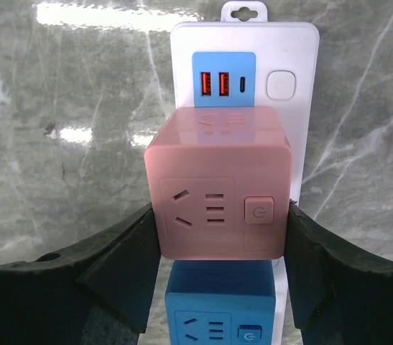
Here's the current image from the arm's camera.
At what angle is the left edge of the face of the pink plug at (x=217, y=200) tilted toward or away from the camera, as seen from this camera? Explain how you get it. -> Normal (right, down, forward): x=-0.14, y=0.45, z=-0.88
Result: Away by 5°
